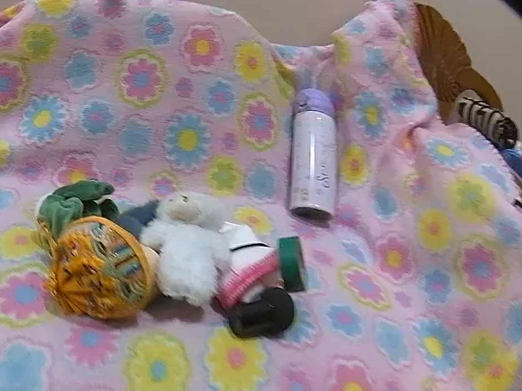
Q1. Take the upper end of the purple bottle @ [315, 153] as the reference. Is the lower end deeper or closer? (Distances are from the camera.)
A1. closer

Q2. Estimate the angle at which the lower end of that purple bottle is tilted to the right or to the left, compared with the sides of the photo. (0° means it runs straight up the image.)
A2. 2° left

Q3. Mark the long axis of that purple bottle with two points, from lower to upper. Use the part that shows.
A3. [311, 220] and [314, 87]

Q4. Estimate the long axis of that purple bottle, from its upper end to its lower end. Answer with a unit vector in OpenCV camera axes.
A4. x=-0.13, y=0.94, z=-0.33

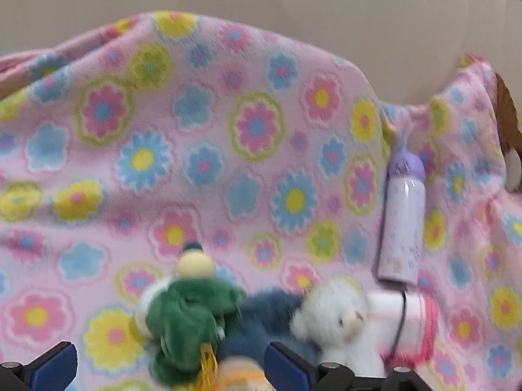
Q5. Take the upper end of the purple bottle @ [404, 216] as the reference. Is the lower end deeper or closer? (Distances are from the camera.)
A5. closer

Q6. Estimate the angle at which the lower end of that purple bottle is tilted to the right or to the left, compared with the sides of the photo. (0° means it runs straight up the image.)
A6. 4° left

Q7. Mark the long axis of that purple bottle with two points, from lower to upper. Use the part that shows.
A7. [397, 282] and [405, 151]

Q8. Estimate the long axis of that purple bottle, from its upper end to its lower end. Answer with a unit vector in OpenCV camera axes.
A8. x=-0.18, y=0.93, z=-0.31

